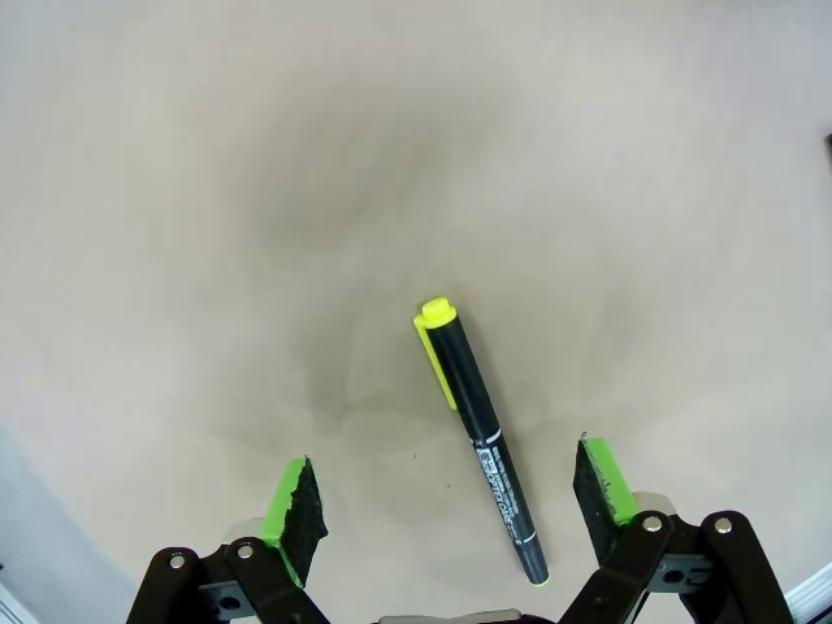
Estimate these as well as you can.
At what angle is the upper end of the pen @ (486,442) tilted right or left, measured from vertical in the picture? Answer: left by 23 degrees
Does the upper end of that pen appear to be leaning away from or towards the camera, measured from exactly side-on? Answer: towards the camera
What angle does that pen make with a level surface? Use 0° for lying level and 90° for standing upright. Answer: 0 degrees
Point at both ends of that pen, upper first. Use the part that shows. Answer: (427,302) and (545,583)
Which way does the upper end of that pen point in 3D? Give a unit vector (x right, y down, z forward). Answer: [-0.39, -0.88, -0.27]
